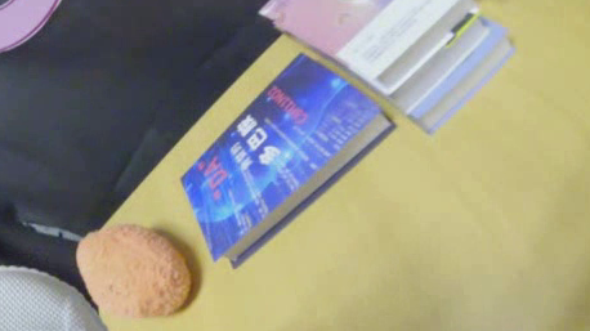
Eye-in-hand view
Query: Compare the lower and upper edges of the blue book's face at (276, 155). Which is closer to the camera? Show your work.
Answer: Normal (right, down, forward): (-0.57, -0.42, -0.70)
Result: Lower
